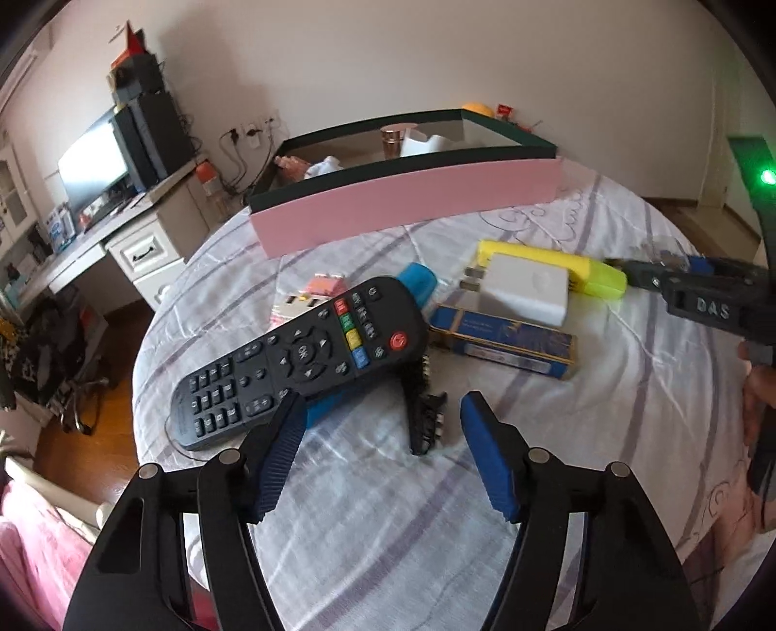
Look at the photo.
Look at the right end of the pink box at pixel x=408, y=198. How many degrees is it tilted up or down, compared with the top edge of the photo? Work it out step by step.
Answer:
Ends: right x=563, y=179; left x=255, y=239
Result: Up by 11 degrees.
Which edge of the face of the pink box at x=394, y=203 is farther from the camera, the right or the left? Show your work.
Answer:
Normal (right, down, forward): x=0.17, y=0.66, z=-0.73
Result: Right.
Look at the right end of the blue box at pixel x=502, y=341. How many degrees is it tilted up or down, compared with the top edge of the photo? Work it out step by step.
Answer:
Ends: right x=575, y=361; left x=429, y=322
Result: Down by 15 degrees.
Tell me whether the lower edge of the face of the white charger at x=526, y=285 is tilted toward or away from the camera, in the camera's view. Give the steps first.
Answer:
Normal (right, down, forward): x=-0.17, y=-0.66, z=-0.73
Result: Toward.
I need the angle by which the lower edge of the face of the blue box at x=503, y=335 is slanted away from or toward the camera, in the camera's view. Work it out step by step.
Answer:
Normal (right, down, forward): x=-0.13, y=-0.69, z=-0.71
Result: Toward by 41 degrees.
